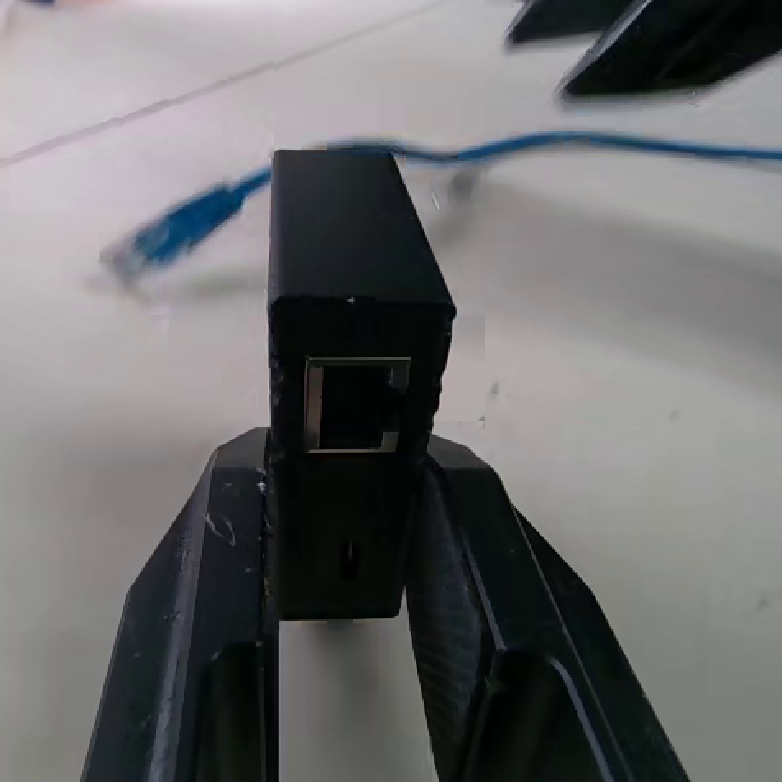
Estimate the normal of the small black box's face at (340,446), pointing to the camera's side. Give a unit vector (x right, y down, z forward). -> [0.14, 0.46, -0.88]
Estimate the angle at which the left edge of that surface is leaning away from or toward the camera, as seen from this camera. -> Toward the camera by 5 degrees
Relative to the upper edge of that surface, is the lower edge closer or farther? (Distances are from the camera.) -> Farther
